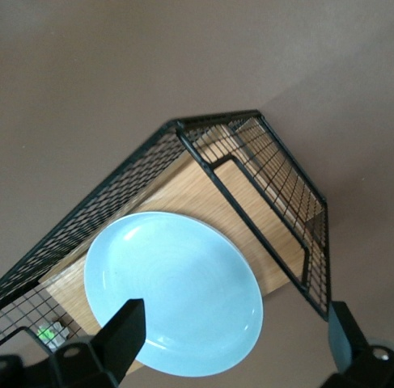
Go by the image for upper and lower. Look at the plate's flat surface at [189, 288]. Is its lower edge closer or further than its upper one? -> further
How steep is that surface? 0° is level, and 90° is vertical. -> 1 degree
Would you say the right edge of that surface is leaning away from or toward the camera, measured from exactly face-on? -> toward the camera
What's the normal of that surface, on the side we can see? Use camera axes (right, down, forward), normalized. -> [-0.34, 0.28, -0.90]
